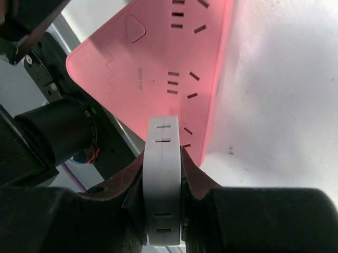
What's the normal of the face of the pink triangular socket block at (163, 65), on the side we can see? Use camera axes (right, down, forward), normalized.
[-0.31, 0.46, -0.83]
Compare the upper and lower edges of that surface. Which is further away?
Lower
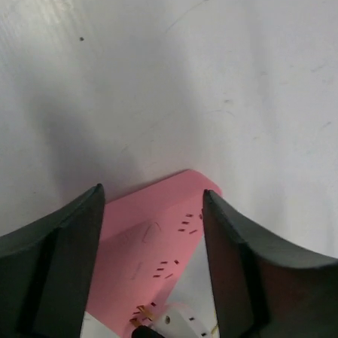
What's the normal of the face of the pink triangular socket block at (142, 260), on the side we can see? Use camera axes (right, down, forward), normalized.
[0.55, 0.36, -0.75]
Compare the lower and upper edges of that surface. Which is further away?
Lower
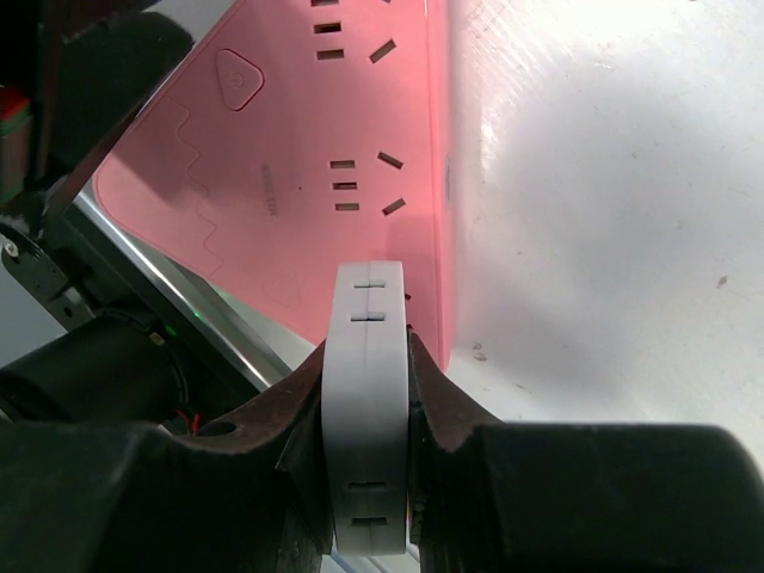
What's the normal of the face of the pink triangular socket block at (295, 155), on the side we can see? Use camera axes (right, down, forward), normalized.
[-0.19, 0.43, -0.88]
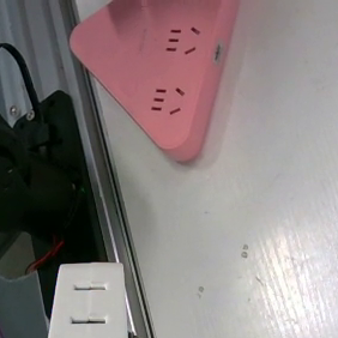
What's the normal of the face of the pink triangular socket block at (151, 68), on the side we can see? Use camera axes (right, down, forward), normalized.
[-0.34, -0.26, -0.90]
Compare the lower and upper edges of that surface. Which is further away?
Upper
